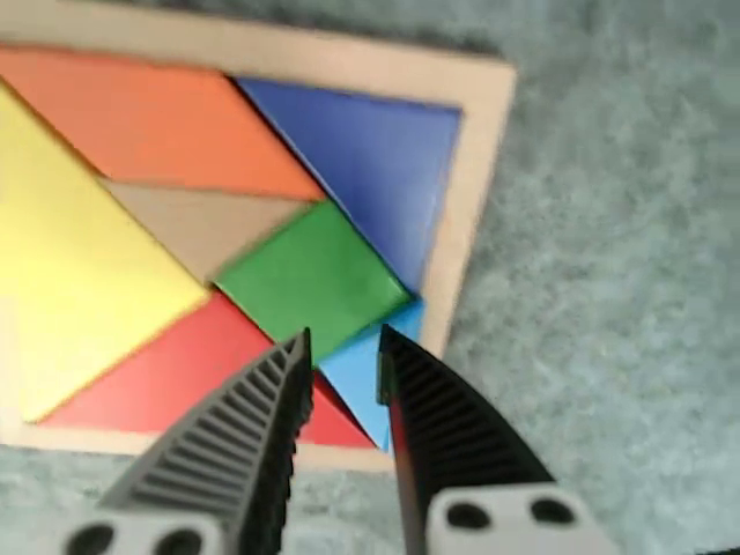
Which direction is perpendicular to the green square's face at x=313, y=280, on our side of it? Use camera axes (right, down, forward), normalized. [0.08, 0.46, -0.88]
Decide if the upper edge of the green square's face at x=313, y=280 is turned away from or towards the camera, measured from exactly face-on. Towards the camera
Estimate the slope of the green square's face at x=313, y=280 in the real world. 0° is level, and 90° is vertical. 3 deg
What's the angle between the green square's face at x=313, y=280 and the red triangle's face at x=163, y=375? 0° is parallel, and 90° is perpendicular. 2 deg
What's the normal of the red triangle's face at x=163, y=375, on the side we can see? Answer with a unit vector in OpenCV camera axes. [0.06, 0.49, -0.87]
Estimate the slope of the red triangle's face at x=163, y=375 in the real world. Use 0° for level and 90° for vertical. 4 deg
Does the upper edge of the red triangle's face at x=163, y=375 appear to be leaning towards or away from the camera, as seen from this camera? Towards the camera
